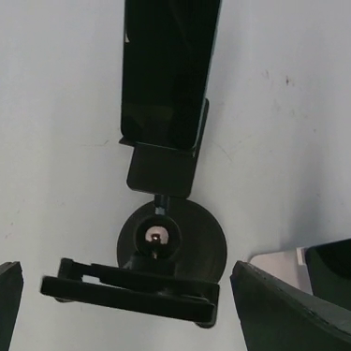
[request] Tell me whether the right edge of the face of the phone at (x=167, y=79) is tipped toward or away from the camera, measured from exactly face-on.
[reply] Toward the camera
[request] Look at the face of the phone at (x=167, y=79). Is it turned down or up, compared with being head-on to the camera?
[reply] Down
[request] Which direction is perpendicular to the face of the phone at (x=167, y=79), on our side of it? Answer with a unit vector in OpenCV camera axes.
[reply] x=-0.15, y=0.50, z=-0.85
